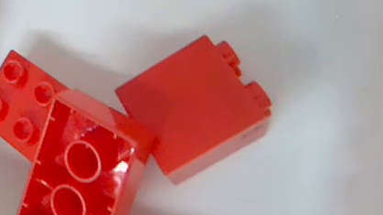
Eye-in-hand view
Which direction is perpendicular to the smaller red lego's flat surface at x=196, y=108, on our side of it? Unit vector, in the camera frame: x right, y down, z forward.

(-0.07, -0.17, -0.98)

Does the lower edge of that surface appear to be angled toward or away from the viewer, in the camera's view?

Toward

